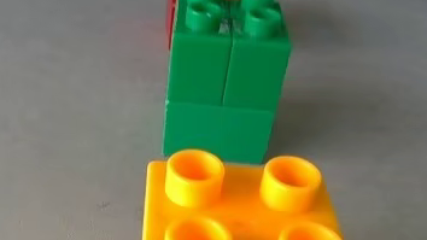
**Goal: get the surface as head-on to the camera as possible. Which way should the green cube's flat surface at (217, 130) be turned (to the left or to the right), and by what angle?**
0 deg

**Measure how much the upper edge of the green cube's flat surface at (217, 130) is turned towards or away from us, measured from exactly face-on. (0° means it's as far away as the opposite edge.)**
27 deg towards

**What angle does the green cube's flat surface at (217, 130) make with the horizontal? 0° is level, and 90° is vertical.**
84 deg

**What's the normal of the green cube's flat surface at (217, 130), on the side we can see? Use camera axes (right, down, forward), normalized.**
(0.00, 0.44, -0.90)

